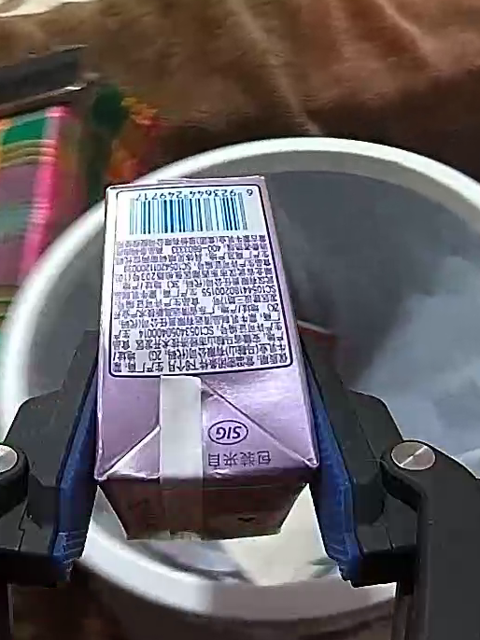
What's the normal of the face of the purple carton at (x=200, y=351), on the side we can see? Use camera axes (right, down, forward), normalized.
(0.06, -0.52, -0.85)
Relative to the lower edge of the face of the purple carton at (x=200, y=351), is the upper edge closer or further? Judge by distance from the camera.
Further
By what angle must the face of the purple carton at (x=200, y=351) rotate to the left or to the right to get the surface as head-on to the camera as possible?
0 deg
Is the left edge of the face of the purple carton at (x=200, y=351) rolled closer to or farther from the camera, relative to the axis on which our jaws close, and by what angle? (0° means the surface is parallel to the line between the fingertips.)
0 deg
